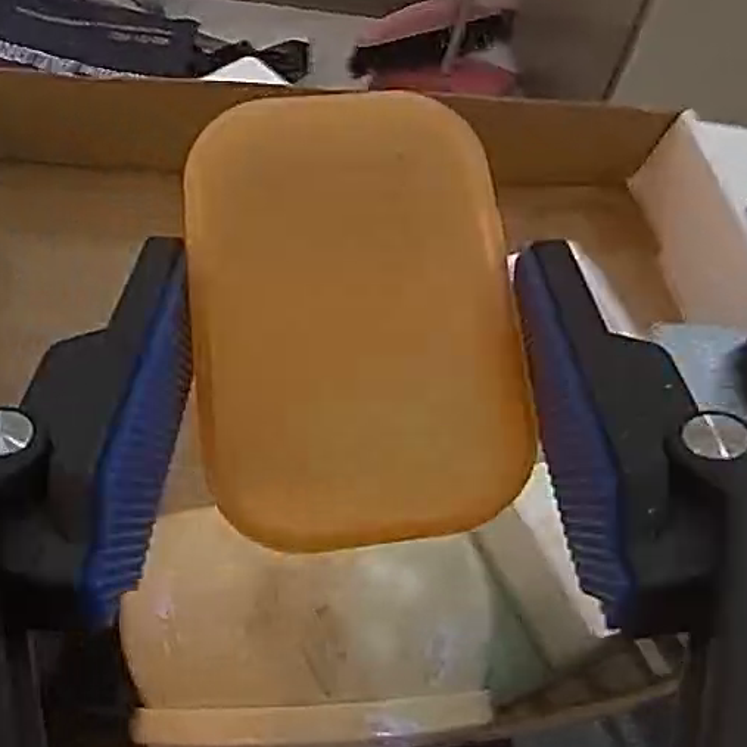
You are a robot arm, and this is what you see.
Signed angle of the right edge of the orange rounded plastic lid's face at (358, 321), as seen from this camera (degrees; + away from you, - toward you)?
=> 4
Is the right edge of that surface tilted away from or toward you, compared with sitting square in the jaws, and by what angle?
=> 3 degrees away
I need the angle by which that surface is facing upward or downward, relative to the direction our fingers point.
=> 41 degrees up
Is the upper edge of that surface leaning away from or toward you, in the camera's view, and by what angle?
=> 7 degrees away
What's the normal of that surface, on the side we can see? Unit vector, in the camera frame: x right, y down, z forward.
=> [0.09, -0.07, -0.99]
